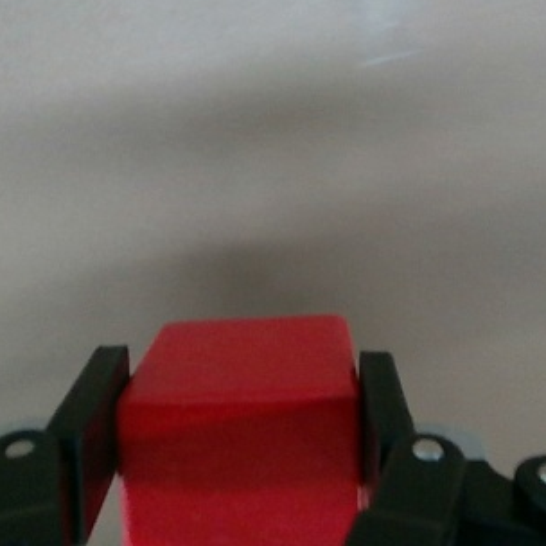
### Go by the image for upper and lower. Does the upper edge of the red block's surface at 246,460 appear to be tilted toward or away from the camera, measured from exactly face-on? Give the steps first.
Normal (right, down, forward): x=-0.03, y=0.28, z=-0.96
Result: toward

